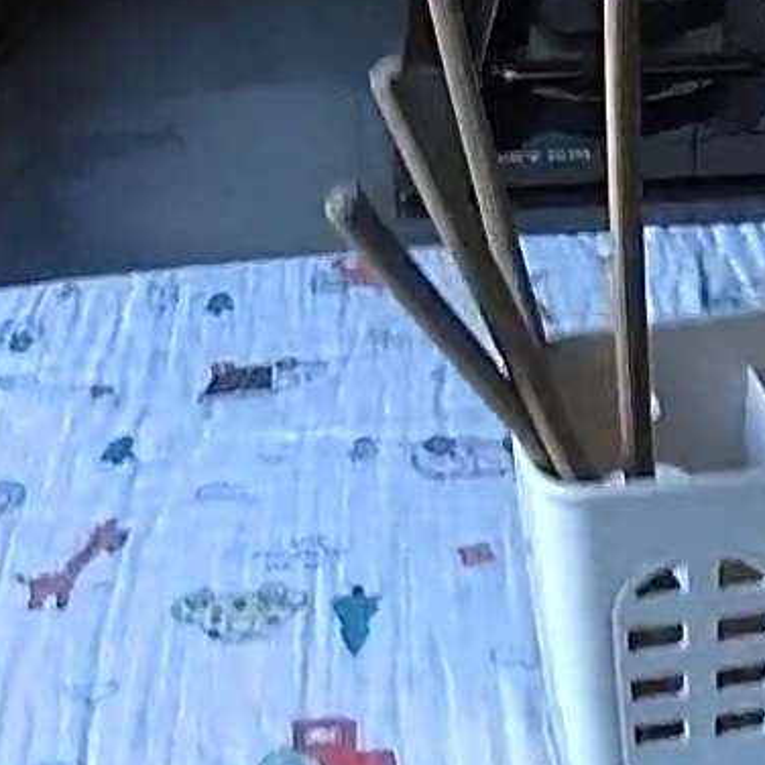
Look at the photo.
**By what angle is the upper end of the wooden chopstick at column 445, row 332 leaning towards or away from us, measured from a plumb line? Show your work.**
Ends: upper column 334, row 188; lower column 560, row 473
Axis, lower to upper (right, down, forward): (-0.48, -0.50, -0.72)
Up: (-0.12, -0.81, -0.57)
Result: 19 degrees towards us.

